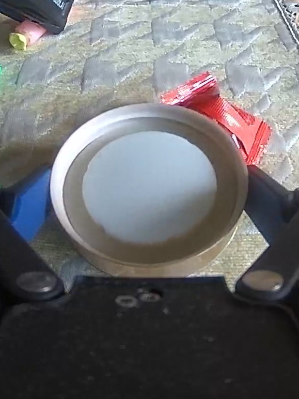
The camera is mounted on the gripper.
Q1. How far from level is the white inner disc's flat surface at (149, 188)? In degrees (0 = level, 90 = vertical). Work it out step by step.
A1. Normal (right, down, forward): x=-0.08, y=-0.43, z=-0.90
Up: x=-0.06, y=-0.50, z=-0.86
Result: 5 deg

